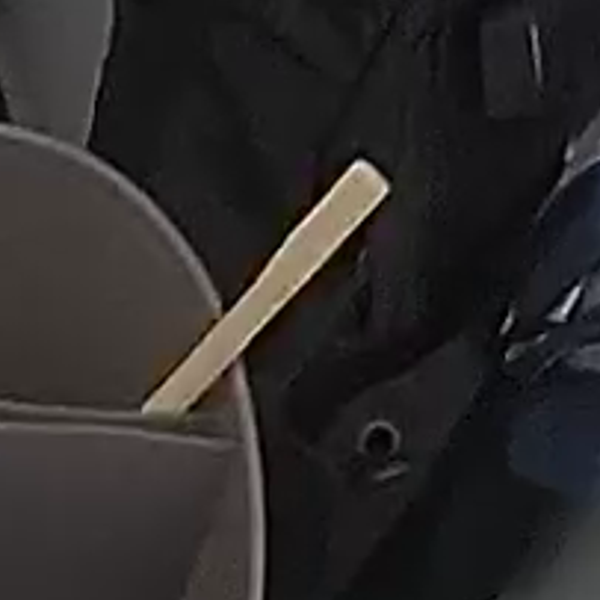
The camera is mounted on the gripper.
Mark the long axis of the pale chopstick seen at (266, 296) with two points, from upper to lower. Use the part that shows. (377, 170) and (153, 422)
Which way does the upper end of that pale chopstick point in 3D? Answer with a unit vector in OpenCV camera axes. x=0.64, y=-0.70, z=-0.32
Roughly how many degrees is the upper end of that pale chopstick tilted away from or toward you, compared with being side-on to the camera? 19° toward
